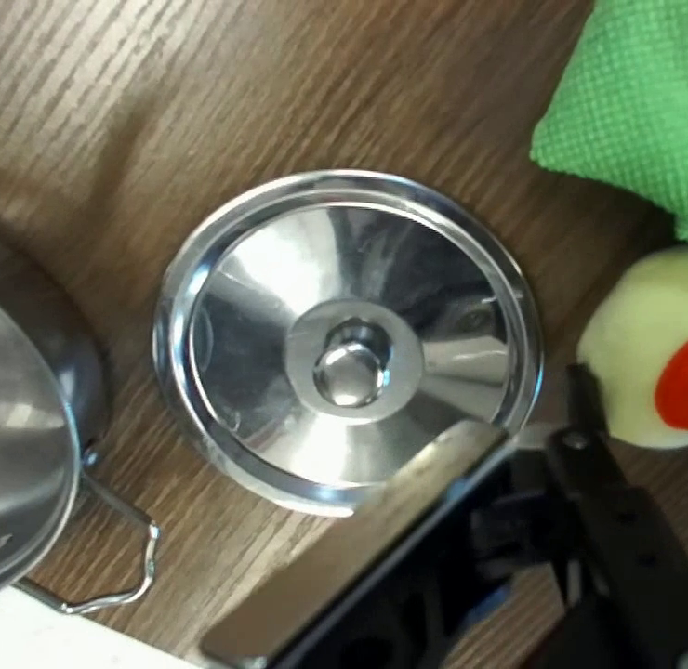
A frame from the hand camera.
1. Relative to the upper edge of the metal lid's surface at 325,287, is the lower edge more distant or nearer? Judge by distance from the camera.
More distant.
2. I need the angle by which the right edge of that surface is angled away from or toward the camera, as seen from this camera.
13° toward the camera.
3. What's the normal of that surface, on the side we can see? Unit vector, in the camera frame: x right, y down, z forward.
[-0.18, 0.39, -0.90]
